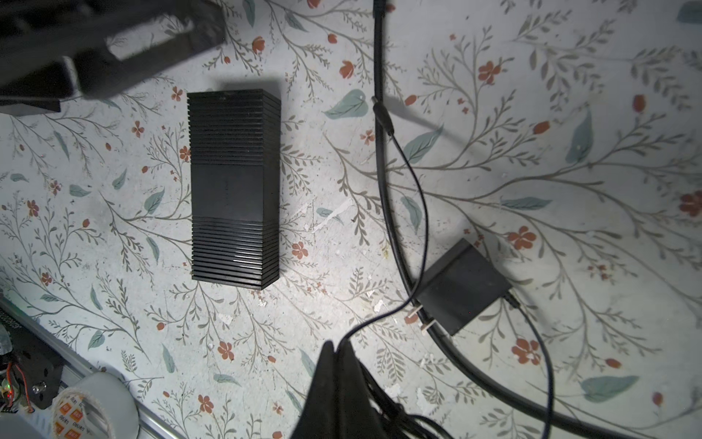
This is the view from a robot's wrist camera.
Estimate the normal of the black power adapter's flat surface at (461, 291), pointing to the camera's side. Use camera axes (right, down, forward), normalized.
x=-0.20, y=0.12, z=-0.97
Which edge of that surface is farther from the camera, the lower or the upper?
lower
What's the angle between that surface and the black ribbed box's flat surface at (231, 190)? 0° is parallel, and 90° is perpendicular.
1 deg
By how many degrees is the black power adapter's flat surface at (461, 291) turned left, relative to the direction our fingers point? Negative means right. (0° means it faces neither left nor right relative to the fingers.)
16
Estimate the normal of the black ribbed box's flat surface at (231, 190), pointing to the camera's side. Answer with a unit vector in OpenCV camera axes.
x=-0.19, y=0.12, z=-0.98
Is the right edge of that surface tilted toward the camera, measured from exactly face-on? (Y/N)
Y
